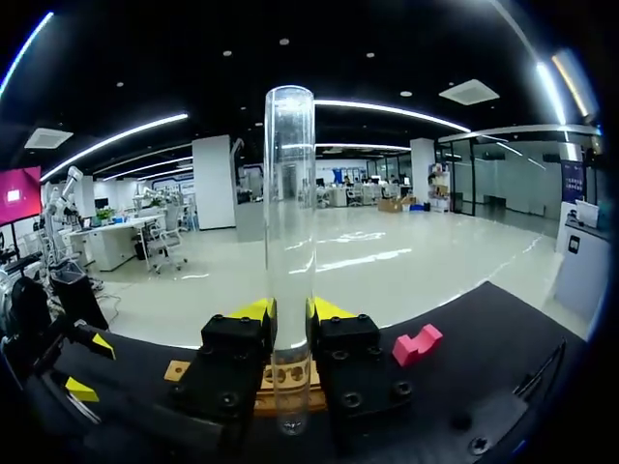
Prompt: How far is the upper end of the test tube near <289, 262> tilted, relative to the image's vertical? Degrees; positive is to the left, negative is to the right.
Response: 1

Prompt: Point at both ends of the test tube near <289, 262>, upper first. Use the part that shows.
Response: <288, 86> and <294, 434>

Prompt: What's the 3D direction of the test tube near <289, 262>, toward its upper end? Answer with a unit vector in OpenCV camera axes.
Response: [-0.01, -1.00, -0.05]

